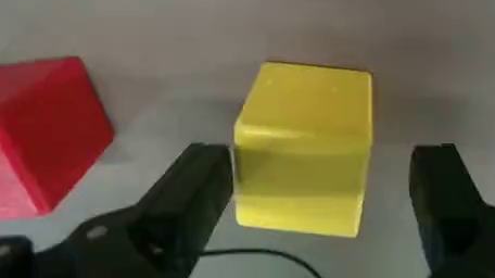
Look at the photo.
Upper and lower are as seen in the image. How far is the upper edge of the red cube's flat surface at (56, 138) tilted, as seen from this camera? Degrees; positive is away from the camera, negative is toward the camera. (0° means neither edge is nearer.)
3
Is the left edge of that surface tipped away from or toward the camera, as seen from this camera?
toward
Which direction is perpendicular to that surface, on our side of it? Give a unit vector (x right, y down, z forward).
[0.93, -0.07, -0.36]
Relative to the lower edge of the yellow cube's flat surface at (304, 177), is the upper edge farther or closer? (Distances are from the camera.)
closer
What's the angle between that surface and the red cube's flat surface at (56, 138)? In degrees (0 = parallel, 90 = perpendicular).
90 degrees
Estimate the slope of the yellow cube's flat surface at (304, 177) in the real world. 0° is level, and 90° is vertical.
2 degrees
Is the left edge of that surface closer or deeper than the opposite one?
deeper
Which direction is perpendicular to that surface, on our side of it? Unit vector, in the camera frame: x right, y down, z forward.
[-0.25, 0.60, -0.76]
